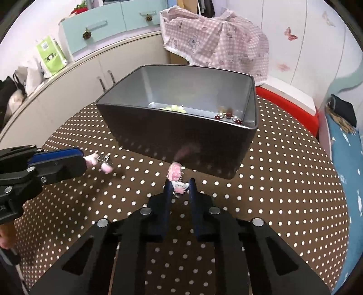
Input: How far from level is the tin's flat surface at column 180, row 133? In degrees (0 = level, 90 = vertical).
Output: 90°
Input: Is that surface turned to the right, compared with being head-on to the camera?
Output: no
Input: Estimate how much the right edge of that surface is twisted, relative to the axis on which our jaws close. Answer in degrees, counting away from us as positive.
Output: -21
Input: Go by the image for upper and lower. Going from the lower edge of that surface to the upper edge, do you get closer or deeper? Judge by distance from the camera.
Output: closer
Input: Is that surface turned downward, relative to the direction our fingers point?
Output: yes
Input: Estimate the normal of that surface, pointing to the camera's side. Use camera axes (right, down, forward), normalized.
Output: (-0.35, 0.75, -0.56)
